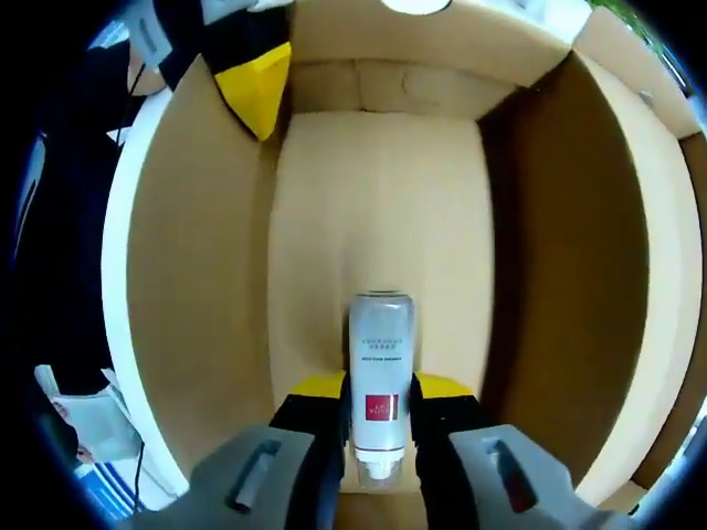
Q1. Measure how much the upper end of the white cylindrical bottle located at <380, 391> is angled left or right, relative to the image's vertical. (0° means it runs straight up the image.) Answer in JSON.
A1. {"direction": "none", "degrees": 0}

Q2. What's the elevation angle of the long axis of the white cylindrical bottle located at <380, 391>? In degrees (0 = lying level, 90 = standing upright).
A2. 2°

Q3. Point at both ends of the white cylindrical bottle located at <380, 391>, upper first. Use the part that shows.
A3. <380, 292> and <379, 487>

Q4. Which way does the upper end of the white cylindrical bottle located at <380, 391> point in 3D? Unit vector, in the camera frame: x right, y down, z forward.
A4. (0.00, -1.00, 0.06)

